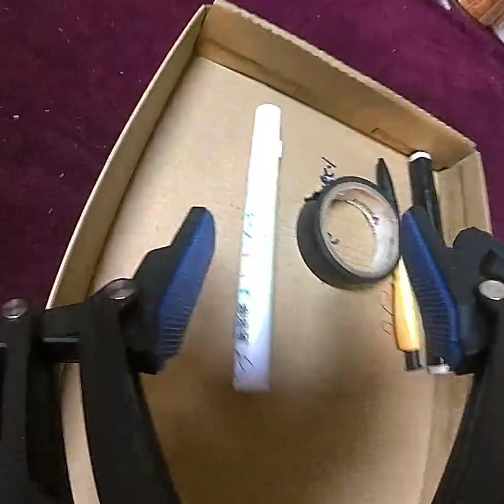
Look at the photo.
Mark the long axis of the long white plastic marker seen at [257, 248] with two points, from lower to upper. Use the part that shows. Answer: [249, 392] and [269, 103]
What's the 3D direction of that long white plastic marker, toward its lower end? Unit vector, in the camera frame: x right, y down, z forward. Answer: [-0.08, 0.95, -0.29]
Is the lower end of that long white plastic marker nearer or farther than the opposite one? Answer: nearer
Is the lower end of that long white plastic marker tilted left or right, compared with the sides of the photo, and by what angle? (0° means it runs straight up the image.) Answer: left by 4 deg
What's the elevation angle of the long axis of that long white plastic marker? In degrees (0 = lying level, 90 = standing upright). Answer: 2 deg
